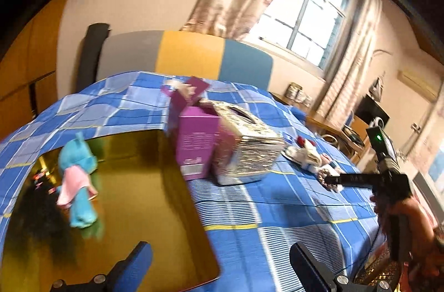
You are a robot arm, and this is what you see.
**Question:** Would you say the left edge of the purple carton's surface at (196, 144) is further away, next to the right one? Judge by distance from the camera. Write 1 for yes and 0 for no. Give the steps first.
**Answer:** Normal (right, down, forward): (0.42, 0.51, -0.75)
Result: 0

